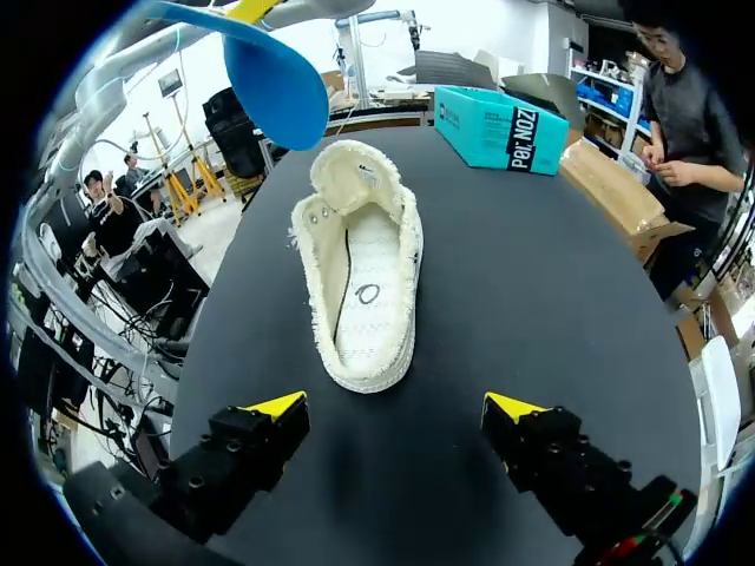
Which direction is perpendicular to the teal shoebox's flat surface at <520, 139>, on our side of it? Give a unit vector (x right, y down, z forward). (0.02, 0.77, -0.63)
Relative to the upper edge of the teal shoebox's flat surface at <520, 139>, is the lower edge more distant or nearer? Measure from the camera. More distant
